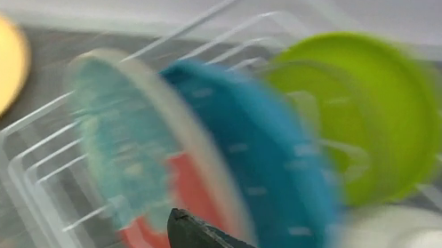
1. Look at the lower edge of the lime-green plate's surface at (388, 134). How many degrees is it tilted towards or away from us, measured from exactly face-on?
7 degrees away from us
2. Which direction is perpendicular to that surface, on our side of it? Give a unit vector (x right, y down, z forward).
x=-0.35, y=0.09, z=-0.93
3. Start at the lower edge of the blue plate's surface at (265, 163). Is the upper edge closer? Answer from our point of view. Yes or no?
Yes
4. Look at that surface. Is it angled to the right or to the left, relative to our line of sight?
To the left
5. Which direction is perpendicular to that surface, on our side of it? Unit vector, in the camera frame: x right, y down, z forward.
x=-0.71, y=0.39, z=-0.58
